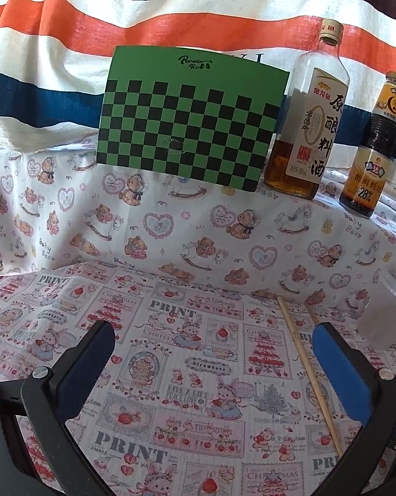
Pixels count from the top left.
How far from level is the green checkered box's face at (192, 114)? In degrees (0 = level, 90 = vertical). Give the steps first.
Normal (right, down, forward): (-0.09, 0.52, -0.85)
Up: (0.20, -0.86, -0.46)
Result: 86°
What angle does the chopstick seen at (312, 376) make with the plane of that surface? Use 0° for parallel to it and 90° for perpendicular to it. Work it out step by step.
Ends: upper (277, 296); lower (340, 456)
Axis, lower to upper (right, down, forward): (-0.04, -0.49, 0.87)
Other normal: (-0.09, 0.52, -0.85)
Result: 82°
